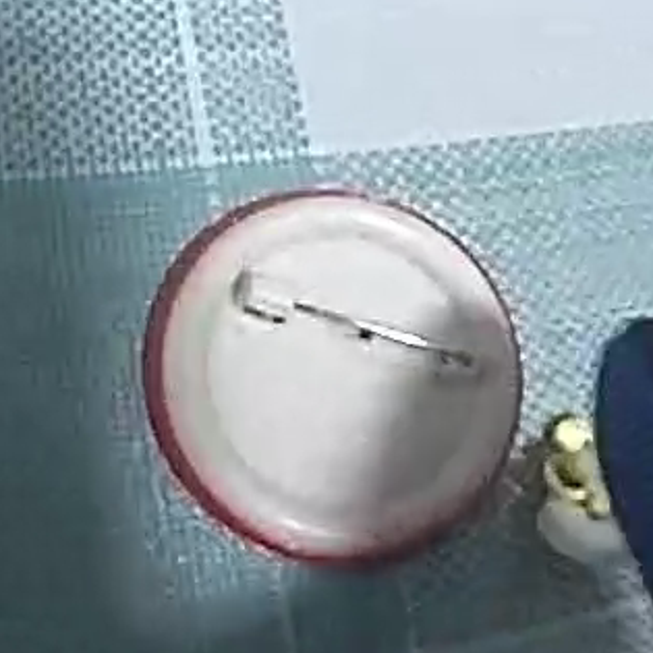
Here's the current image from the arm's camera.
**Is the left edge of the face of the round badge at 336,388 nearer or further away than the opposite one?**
Nearer.

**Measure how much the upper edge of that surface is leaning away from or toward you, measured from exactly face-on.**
11 deg away from me.

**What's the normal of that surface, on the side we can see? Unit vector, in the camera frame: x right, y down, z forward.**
x=0.29, y=-0.23, z=-0.93

